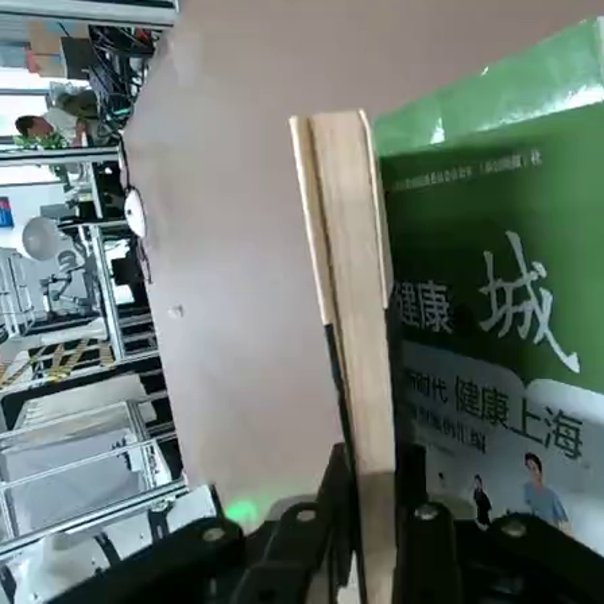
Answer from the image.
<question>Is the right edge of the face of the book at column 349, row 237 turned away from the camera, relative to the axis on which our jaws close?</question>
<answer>yep</answer>
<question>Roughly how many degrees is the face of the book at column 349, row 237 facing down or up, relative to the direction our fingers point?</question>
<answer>6° down</answer>
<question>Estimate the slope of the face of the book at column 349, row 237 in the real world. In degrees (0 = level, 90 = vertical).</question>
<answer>67°</answer>
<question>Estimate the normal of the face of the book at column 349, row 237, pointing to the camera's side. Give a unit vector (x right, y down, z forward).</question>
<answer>(-0.02, 0.26, -0.97)</answer>
